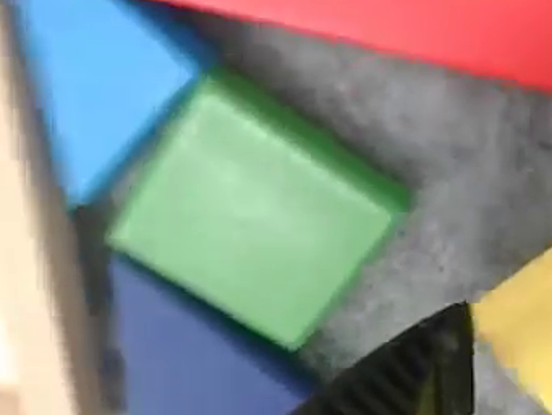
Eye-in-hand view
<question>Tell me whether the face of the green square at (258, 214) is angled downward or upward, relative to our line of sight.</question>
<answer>down</answer>
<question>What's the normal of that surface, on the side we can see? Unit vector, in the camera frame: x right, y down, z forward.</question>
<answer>[-0.32, 0.44, -0.84]</answer>
